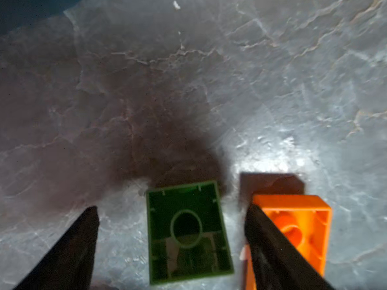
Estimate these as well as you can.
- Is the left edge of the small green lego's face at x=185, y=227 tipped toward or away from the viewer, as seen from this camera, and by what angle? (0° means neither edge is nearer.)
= away by 4°
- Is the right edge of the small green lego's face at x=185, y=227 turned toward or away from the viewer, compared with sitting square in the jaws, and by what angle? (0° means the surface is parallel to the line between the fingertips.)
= toward by 7°
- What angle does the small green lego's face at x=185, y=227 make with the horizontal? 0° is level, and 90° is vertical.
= 35°
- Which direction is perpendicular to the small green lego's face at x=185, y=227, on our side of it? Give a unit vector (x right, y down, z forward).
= x=-0.03, y=-0.21, z=-0.98
